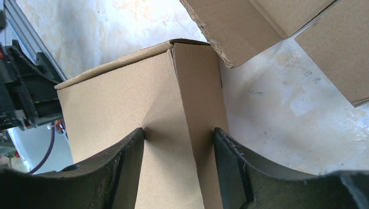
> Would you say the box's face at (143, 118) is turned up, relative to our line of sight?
no
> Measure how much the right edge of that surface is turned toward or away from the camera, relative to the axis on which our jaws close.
32° toward the camera
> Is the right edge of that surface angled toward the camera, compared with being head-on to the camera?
yes
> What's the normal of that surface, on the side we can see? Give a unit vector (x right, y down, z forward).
x=-0.52, y=0.18, z=-0.84
